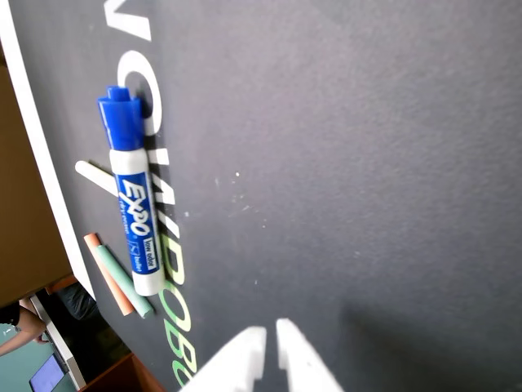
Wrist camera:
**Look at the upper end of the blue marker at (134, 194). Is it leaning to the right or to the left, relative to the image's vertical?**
Left.

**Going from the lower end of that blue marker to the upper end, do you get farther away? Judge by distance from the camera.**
No.

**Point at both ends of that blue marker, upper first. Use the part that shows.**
(116, 86) and (151, 295)

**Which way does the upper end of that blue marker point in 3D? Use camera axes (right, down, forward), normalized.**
x=0.04, y=-0.91, z=-0.42

